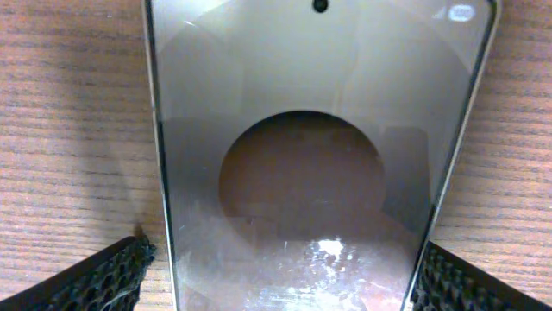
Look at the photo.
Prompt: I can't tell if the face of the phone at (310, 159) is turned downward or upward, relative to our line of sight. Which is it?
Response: downward

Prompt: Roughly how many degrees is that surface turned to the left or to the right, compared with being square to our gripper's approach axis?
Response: 1 degree to the left

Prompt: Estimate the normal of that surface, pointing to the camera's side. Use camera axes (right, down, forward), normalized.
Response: (-0.02, 0.35, -0.93)

